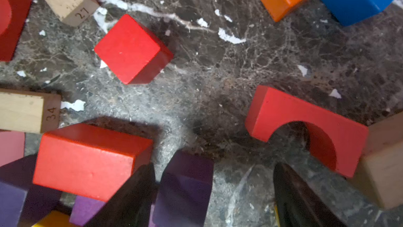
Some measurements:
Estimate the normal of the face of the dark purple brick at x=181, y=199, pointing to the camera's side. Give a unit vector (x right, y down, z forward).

[-0.04, 0.18, -0.98]

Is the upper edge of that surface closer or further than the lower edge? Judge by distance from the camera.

closer

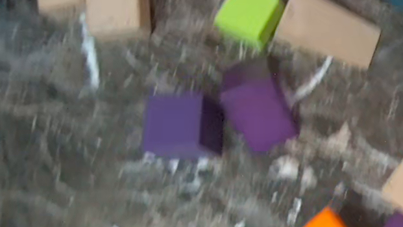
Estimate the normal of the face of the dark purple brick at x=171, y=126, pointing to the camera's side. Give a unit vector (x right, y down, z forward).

[-0.39, -0.28, -0.88]

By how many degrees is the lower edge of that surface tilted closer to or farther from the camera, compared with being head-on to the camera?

closer by 17°

